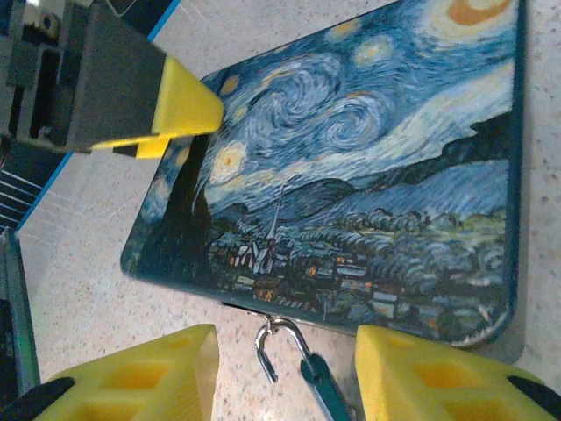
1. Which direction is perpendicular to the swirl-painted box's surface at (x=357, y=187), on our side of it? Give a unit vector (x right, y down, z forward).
(-0.58, -0.38, -0.72)
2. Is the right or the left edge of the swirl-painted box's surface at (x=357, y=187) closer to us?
the right edge
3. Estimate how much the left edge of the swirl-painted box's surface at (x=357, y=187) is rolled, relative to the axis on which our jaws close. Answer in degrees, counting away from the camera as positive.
34
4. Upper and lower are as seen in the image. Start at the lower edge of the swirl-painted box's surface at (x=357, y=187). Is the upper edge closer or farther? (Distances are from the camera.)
farther
